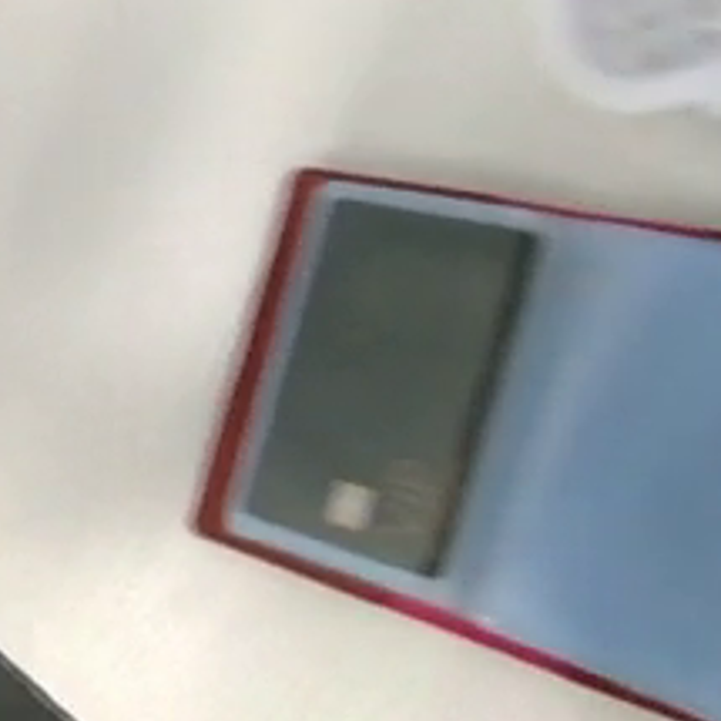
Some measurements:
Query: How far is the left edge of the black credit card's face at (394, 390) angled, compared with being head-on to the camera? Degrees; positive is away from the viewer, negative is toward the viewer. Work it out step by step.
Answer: Normal (right, down, forward): x=-0.39, y=-0.13, z=-0.91
Result: 22
